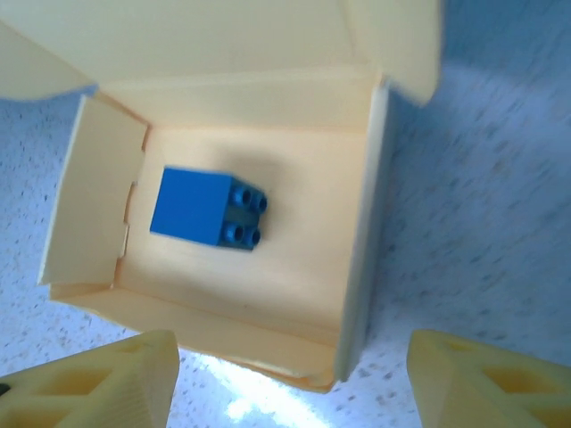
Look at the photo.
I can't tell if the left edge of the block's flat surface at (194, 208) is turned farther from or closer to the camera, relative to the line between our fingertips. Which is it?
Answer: farther
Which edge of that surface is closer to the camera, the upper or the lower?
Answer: lower
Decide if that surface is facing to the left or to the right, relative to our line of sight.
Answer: left
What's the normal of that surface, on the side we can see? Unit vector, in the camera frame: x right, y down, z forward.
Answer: [-0.38, -0.17, -0.91]
